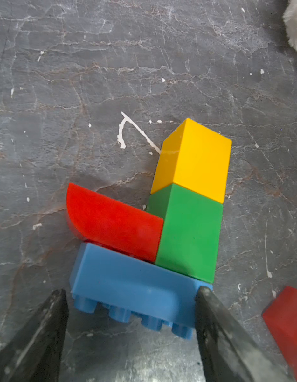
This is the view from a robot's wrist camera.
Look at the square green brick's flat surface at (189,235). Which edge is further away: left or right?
The right edge
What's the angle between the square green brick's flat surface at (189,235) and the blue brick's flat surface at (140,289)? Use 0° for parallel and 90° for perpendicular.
3 deg
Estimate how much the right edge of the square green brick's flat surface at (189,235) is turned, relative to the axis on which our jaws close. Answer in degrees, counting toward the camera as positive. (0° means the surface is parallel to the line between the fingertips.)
-17
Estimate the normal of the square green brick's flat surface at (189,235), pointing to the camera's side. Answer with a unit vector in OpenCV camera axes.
x=0.37, y=-0.21, z=-0.91
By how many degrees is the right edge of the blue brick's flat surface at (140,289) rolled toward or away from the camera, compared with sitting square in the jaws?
Away from the camera by 16 deg
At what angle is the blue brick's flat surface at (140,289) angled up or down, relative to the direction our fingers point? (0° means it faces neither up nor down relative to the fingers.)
Up by 38 deg
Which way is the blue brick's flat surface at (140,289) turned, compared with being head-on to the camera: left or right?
Right
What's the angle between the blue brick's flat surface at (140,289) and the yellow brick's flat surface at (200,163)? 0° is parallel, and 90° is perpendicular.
2 deg
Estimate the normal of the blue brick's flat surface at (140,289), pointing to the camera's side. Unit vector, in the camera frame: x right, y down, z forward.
x=0.36, y=-0.16, z=-0.92
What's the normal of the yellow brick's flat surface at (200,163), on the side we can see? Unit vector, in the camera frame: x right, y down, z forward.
x=0.36, y=-0.19, z=-0.91
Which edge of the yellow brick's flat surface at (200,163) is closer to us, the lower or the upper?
The lower edge
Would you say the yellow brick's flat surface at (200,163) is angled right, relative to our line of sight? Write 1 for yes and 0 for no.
1
